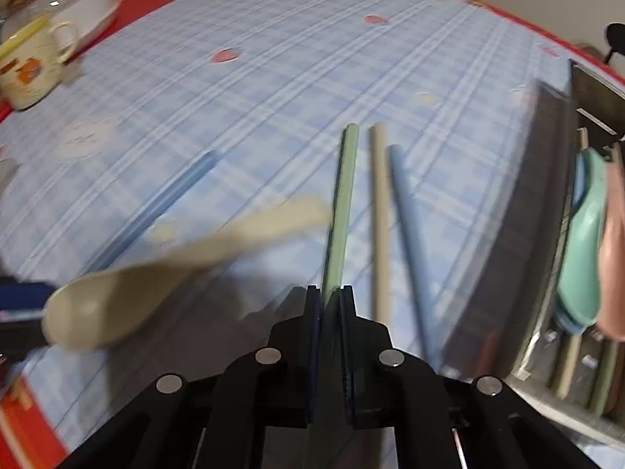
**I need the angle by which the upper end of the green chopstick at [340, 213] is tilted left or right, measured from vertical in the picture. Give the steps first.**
Ends: upper [351, 123]; lower [328, 304]
Result: Right by 7°

